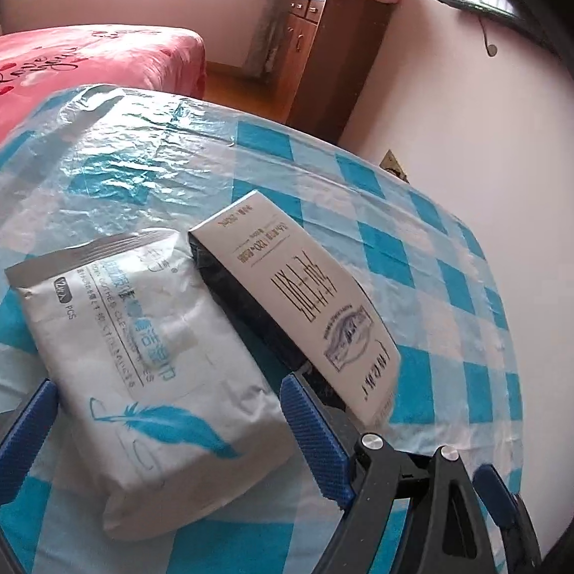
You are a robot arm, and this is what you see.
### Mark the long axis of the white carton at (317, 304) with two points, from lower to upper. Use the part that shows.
(400, 420) and (220, 198)

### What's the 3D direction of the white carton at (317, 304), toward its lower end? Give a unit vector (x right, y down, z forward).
x=0.66, y=0.75, z=-0.02

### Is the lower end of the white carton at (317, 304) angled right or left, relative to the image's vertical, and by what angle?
Right by 39 degrees

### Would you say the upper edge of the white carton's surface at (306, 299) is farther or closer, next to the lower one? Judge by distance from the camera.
Farther

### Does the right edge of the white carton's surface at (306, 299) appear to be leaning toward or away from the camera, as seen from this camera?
Away from the camera

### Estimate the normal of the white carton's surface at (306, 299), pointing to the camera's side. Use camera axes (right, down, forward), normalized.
x=0.41, y=-0.39, z=-0.82

